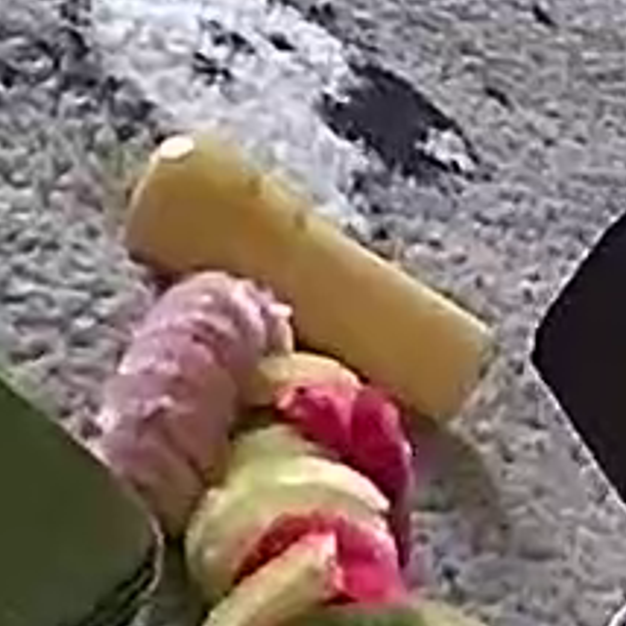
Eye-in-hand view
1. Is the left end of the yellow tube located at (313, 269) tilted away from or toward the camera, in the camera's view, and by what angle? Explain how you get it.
Ends: left (145, 160); right (476, 384)
Axis, right to left (right, down, forward): (-0.84, -0.52, -0.12)
Result: 7° toward the camera.
